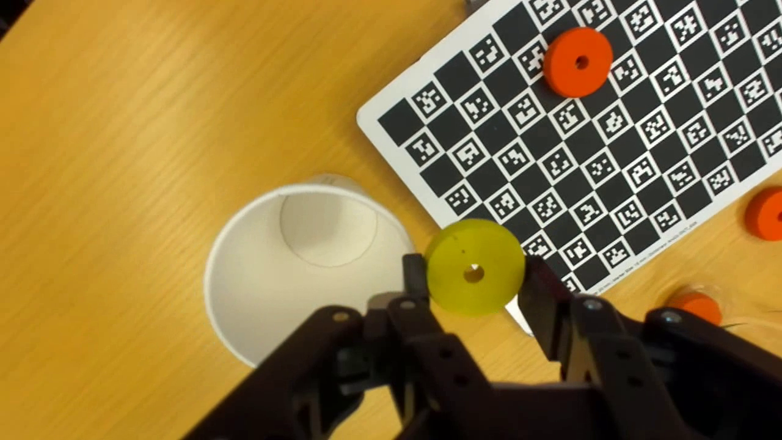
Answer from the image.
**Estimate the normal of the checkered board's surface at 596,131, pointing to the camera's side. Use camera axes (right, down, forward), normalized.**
(0.11, 0.33, -0.94)

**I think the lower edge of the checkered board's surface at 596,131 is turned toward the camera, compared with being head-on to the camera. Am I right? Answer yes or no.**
no

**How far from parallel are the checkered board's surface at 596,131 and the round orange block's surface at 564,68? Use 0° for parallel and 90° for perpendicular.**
1°

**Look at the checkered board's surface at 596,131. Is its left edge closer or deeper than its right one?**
closer

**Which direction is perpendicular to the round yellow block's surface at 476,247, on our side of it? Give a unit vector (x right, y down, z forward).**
(0.05, 0.20, -0.98)

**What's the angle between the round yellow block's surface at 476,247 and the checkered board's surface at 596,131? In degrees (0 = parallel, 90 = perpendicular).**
9°

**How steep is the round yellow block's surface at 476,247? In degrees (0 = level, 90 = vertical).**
4°

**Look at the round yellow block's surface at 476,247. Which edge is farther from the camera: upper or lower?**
lower

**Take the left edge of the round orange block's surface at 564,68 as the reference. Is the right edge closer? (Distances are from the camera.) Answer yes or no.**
no

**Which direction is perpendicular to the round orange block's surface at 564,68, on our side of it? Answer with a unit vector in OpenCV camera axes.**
(0.11, 0.31, -0.94)

